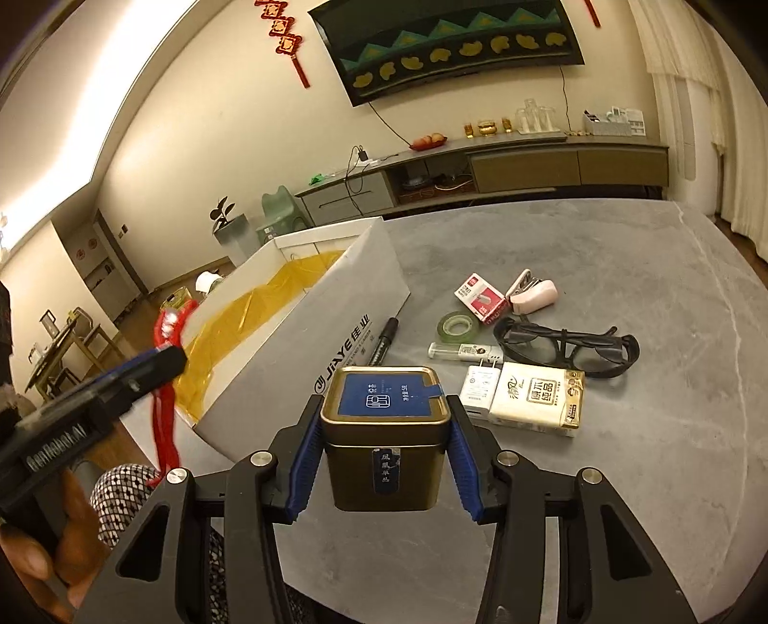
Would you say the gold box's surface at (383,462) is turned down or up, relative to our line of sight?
Down.
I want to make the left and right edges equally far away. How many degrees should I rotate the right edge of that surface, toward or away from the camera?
0 degrees.
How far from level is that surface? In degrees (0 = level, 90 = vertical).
65 degrees.
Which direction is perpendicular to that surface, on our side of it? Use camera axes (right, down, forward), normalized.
x=0.00, y=0.19, z=-0.98
